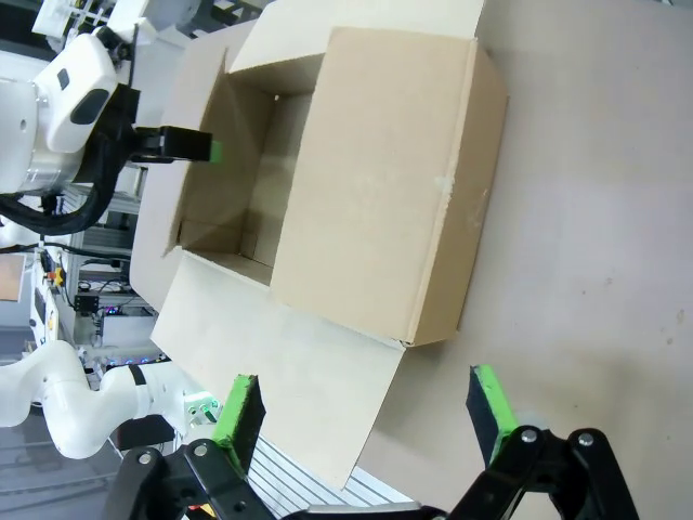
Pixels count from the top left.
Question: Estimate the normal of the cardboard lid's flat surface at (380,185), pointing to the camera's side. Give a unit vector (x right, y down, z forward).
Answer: x=-0.34, y=0.00, z=-0.94

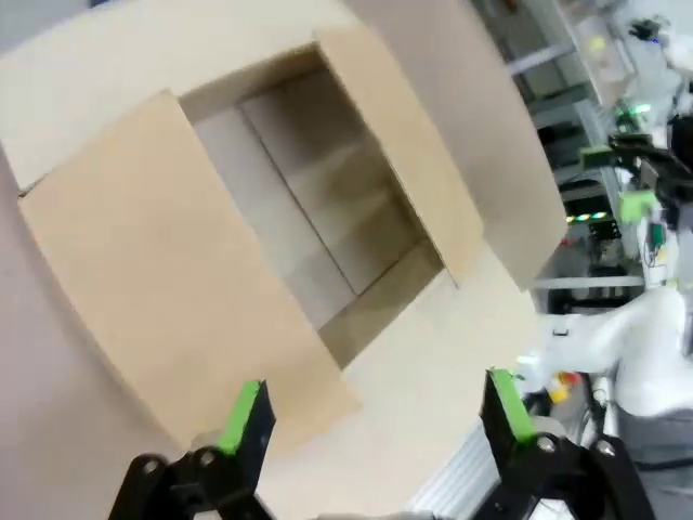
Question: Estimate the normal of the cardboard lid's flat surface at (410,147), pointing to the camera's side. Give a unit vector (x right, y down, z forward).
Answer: x=0.73, y=-0.26, z=-0.64

